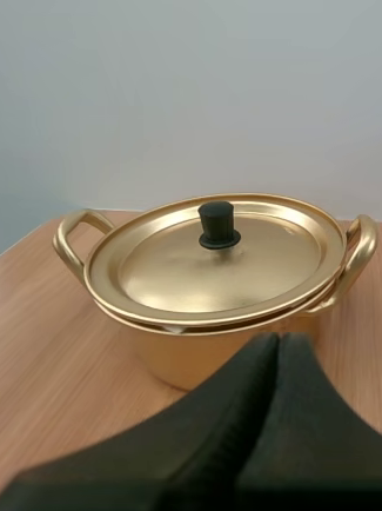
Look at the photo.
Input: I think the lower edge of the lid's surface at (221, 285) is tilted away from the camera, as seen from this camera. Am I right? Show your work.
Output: Normal (right, down, forward): (-0.15, -0.87, -0.48)
Result: No
